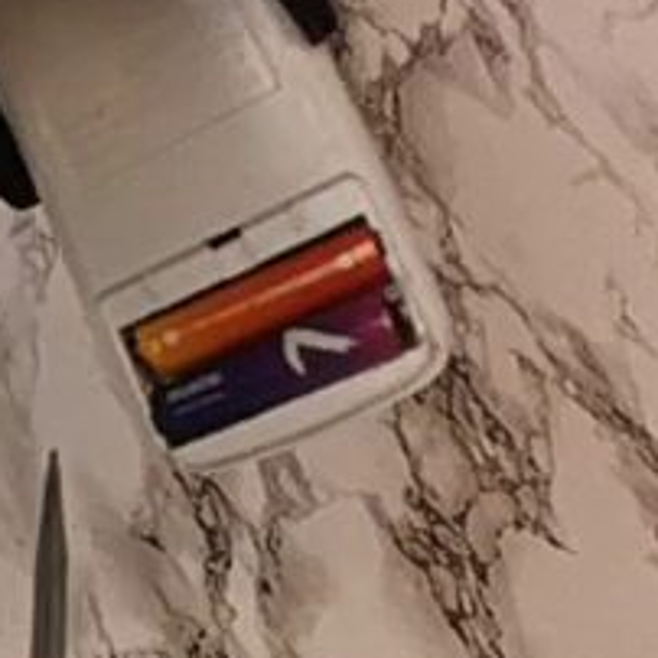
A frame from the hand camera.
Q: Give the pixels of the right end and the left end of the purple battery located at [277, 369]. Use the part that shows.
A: [400, 312] and [154, 424]
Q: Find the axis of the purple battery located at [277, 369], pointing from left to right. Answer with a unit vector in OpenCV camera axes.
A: (0.89, -0.41, -0.20)
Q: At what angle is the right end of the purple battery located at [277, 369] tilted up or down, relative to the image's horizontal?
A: 24 degrees up
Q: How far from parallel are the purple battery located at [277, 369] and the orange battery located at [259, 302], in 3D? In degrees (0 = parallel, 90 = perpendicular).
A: 1 degree
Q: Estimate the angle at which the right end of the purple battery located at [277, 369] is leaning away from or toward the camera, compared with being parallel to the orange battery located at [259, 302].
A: 0 degrees
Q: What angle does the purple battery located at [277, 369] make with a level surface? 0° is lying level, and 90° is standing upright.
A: 38 degrees
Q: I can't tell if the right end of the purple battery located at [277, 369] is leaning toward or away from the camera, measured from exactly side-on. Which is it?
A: toward the camera
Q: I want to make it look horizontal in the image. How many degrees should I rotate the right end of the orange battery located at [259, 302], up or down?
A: turn it 24 degrees down
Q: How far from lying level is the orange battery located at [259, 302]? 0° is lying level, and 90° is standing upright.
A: 37 degrees
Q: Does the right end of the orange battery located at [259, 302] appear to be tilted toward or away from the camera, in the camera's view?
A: toward the camera
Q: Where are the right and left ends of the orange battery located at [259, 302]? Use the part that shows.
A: [381, 246] and [136, 358]
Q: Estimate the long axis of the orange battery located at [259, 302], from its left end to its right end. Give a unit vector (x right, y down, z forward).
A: (0.90, -0.39, -0.19)
